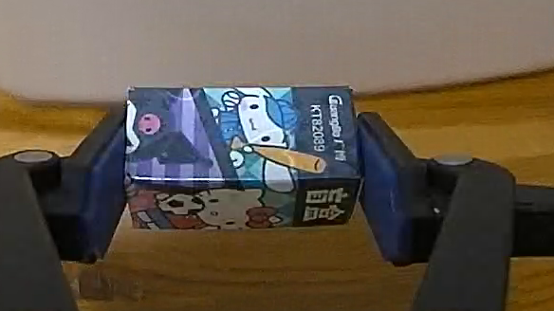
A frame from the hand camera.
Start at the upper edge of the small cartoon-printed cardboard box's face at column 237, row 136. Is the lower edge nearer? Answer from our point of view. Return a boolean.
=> true
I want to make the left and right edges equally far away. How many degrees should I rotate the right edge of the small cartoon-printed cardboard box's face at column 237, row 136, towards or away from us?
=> 0°
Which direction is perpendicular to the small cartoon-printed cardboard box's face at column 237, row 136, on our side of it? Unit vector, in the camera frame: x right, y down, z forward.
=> (0.04, -0.50, -0.87)
